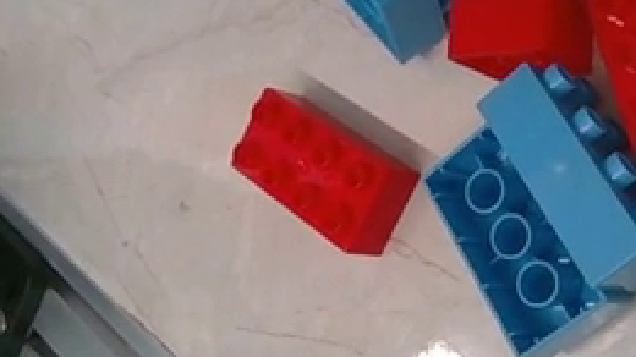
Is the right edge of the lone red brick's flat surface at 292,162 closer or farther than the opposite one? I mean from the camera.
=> Closer.
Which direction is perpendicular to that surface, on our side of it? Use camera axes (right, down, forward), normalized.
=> [-0.60, -0.16, -0.79]
